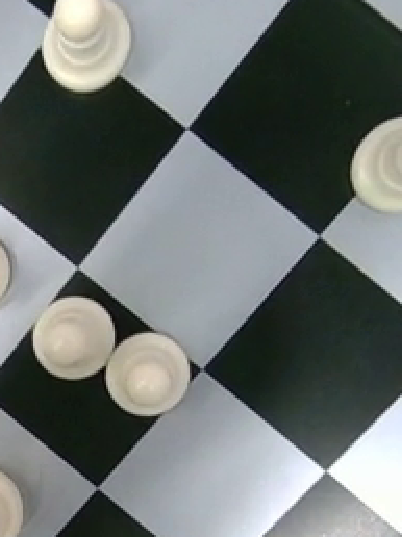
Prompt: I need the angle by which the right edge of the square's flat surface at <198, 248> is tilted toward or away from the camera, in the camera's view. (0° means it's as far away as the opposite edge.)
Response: 4 degrees away

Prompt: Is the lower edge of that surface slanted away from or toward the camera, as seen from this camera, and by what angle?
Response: 3 degrees toward

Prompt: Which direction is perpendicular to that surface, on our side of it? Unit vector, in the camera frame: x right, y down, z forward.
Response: x=0.07, y=-0.03, z=-1.00

